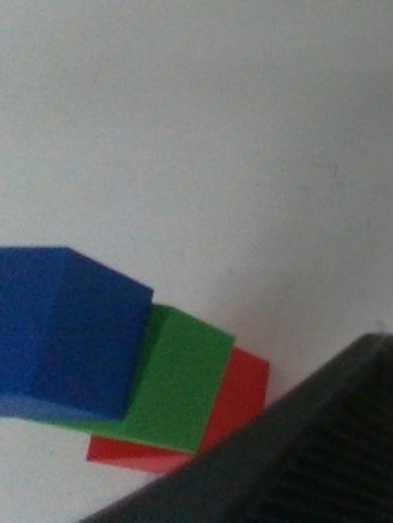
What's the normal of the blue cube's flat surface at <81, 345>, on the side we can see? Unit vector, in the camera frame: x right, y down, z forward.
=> (0.81, -0.10, -0.57)
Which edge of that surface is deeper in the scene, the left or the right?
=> Right
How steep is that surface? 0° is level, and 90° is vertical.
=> 84°
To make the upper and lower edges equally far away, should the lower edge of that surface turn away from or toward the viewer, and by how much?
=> Turn it 5° away from the viewer
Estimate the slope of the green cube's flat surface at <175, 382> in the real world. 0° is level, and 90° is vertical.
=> 85°
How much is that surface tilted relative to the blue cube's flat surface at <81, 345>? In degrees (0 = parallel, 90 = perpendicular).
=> 5°
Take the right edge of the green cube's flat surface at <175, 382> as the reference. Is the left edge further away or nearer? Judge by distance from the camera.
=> Nearer
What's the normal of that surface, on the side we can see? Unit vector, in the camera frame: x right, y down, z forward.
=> (0.80, -0.01, -0.60)
